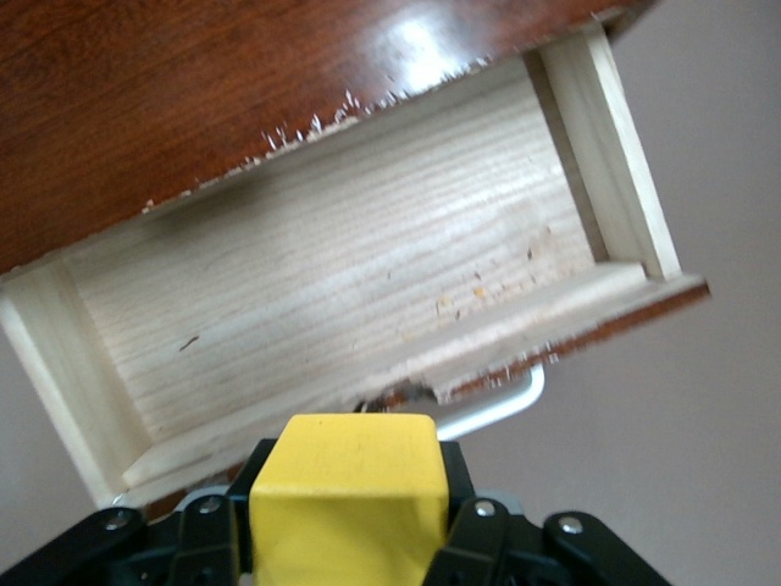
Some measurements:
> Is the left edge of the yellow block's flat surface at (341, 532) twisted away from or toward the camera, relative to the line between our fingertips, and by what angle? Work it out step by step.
Normal (right, down, forward): (0.00, 0.13, -0.99)
Line between the fingertips: (1.00, -0.01, 0.00)
Result: 0°.
